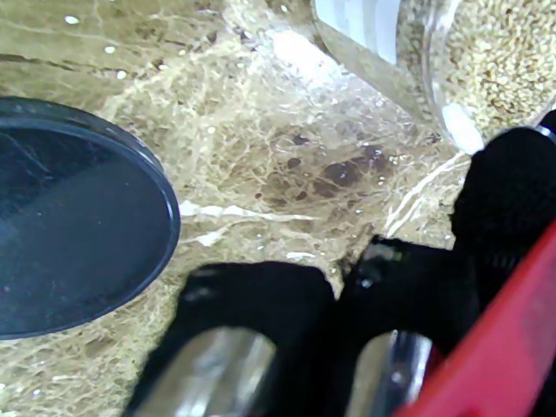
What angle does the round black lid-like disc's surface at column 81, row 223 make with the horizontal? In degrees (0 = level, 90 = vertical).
1 degree.
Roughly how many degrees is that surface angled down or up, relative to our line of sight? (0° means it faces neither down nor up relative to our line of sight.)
32 degrees down.
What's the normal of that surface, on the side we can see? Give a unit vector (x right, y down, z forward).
[0.31, 0.51, -0.80]
